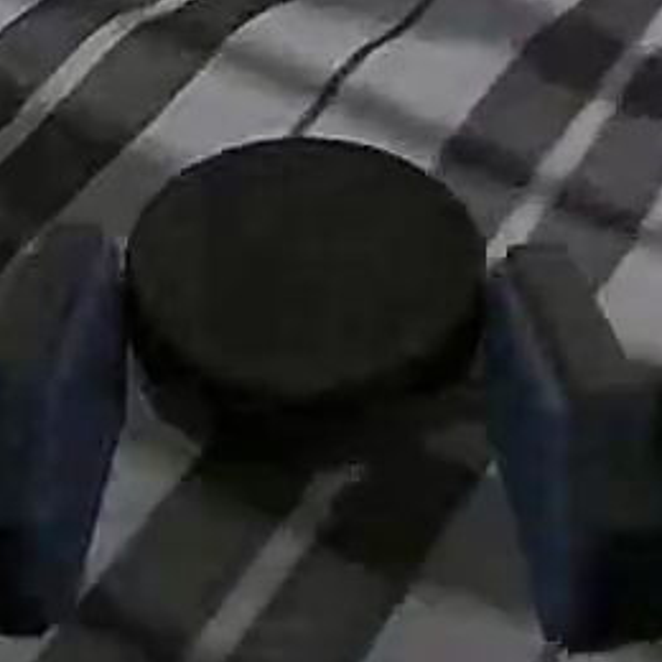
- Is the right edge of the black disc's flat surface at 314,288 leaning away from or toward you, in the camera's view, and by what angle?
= 1° away
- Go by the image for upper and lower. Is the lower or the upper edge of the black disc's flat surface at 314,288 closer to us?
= lower
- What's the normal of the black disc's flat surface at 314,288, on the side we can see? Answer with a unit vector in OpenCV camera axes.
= [0.02, -0.65, -0.76]
